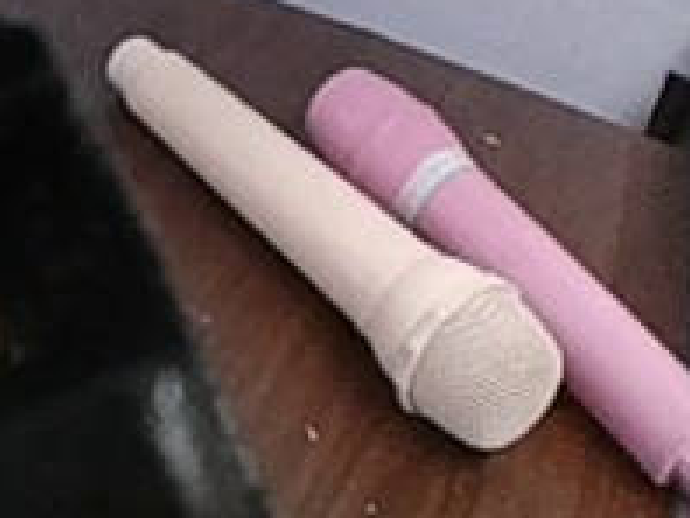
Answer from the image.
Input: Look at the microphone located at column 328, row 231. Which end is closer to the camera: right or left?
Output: right
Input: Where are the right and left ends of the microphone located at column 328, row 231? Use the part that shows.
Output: column 536, row 420 and column 113, row 51
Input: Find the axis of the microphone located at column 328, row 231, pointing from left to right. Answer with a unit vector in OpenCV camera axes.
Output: x=0.61, y=0.52, z=-0.60
